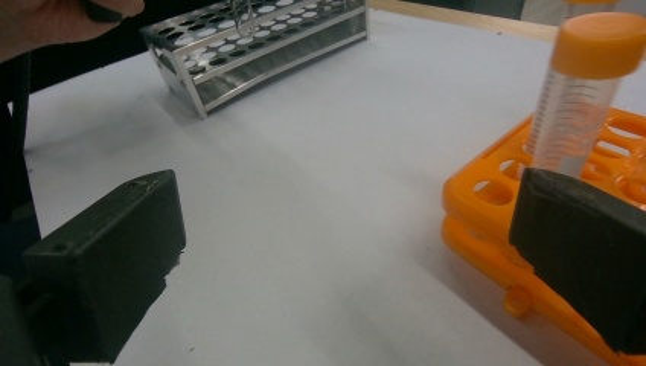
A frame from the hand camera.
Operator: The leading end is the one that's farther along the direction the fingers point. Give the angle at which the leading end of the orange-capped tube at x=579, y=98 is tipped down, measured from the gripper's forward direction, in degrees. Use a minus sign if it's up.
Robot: 62
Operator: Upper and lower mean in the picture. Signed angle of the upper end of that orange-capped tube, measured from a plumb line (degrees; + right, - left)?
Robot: -4
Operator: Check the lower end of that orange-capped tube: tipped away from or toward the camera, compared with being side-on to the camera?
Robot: Away from the camera.
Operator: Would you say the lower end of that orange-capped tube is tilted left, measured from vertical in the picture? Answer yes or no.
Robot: Yes.
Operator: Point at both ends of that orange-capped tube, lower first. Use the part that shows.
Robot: x=553, y=171 and x=610, y=12
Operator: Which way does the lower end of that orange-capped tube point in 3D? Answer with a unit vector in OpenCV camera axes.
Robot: x=0.24, y=0.67, z=0.70
